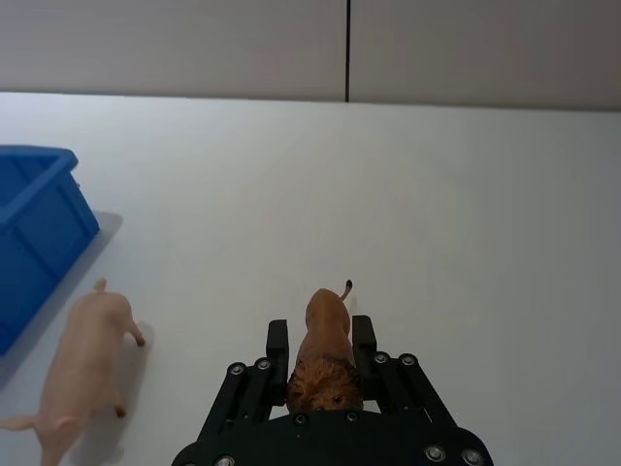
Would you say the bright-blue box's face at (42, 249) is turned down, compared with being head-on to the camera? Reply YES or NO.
YES
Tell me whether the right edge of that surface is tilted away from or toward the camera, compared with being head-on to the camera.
Away.
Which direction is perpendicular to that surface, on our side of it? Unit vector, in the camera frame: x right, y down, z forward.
[0.99, 0.11, -0.07]
